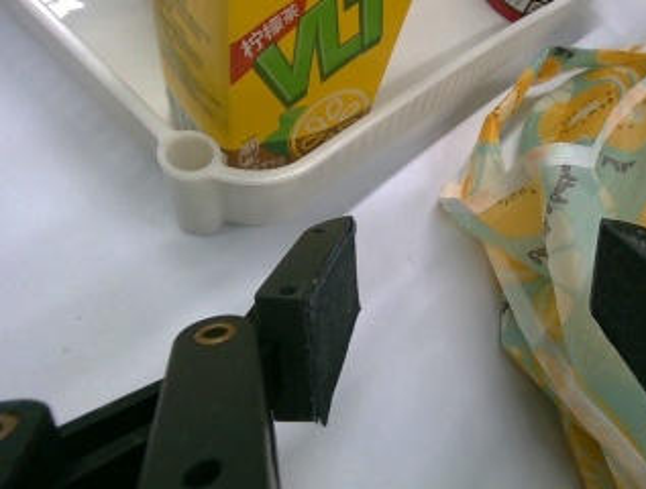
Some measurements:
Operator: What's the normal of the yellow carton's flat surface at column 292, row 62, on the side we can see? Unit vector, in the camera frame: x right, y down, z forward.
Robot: [0.59, 0.75, -0.31]
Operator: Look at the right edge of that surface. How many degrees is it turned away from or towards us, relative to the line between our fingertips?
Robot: away by 40 degrees
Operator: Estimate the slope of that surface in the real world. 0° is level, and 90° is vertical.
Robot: 88 degrees
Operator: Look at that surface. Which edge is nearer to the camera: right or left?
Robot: left
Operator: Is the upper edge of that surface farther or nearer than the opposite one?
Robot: nearer
